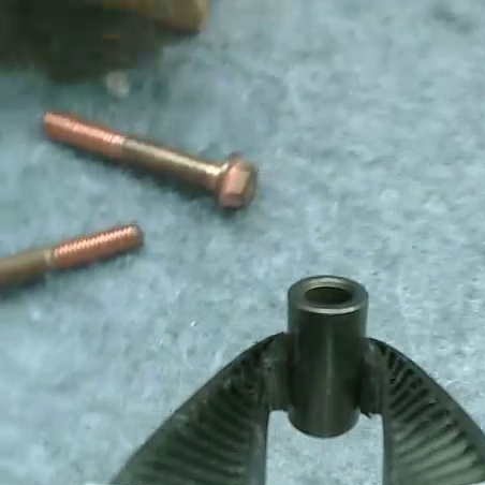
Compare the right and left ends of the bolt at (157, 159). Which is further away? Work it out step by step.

Ends: left (42, 123); right (255, 189)
Axis, right to left (right, down, forward): x=-0.93, y=-0.29, z=0.24
Result: left

